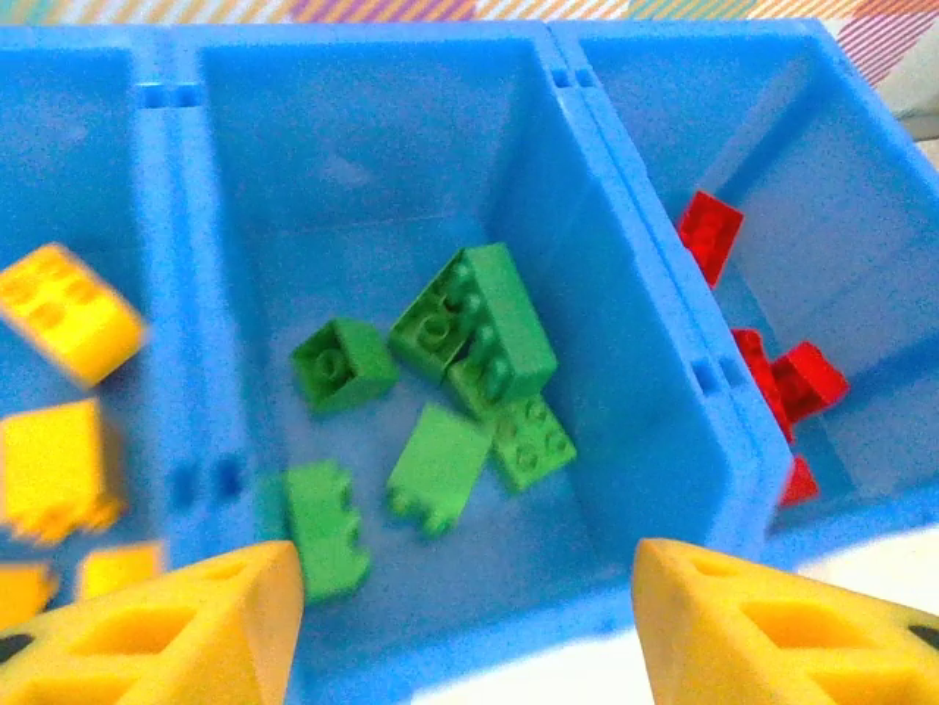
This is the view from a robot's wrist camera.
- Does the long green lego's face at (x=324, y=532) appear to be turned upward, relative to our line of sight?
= yes
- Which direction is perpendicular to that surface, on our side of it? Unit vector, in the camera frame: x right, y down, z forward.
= (0.16, -0.45, -0.88)
